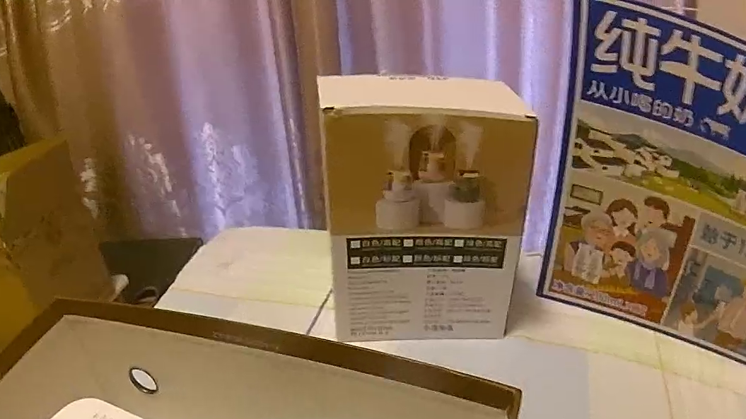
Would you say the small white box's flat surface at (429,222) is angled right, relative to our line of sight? Yes
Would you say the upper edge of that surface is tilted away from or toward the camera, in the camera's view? Toward
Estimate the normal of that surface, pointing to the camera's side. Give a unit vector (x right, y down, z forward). [0.09, 0.42, -0.91]
